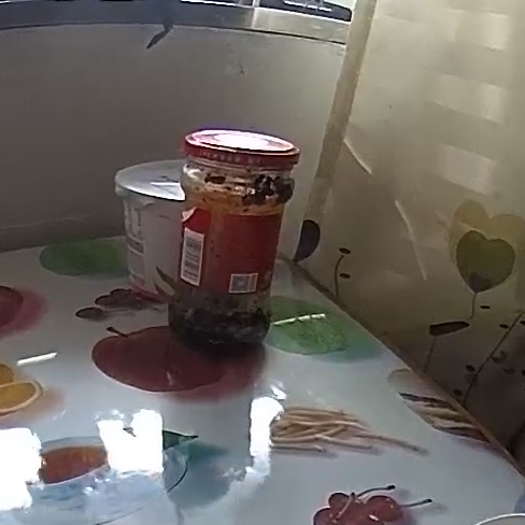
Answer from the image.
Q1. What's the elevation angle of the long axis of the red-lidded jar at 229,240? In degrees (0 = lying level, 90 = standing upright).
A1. 89 degrees

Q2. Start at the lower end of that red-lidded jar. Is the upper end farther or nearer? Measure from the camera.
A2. Nearer

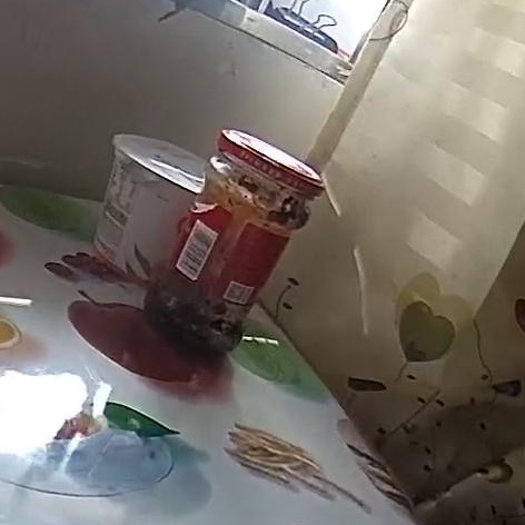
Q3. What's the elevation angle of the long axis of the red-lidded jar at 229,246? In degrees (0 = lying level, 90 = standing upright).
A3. 89 degrees

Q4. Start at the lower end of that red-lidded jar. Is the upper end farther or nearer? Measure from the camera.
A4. Nearer

